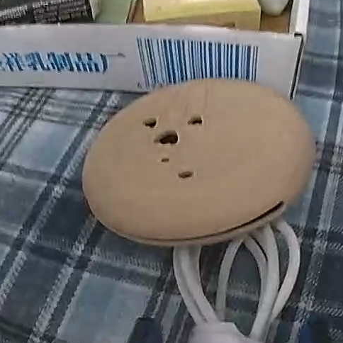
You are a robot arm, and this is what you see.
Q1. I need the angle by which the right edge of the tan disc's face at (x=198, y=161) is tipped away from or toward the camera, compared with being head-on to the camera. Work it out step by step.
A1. Normal (right, down, forward): (-0.22, -0.68, -0.70)
Result: Toward by 14°

